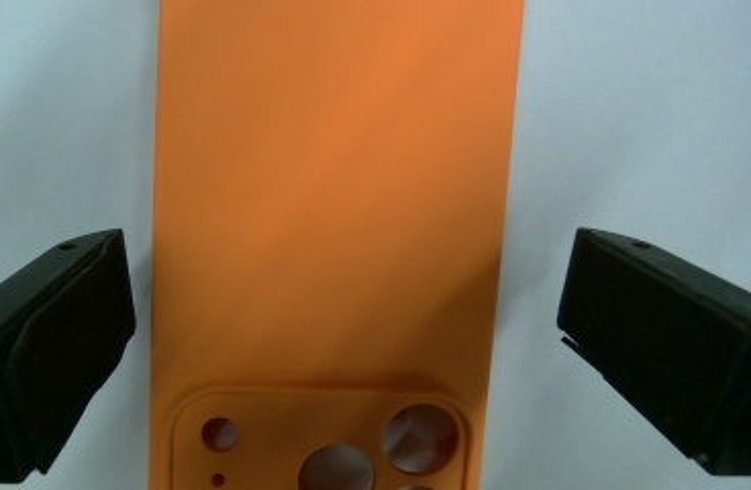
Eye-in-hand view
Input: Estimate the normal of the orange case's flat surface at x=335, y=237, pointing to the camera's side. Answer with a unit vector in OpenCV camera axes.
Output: [0.20, 0.08, -0.98]
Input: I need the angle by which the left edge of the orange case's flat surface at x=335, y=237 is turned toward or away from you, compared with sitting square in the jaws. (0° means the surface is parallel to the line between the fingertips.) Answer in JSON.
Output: {"direction": "toward", "degrees": 4}
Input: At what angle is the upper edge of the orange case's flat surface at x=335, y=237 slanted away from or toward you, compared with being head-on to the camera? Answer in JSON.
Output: {"direction": "toward", "degrees": 3}
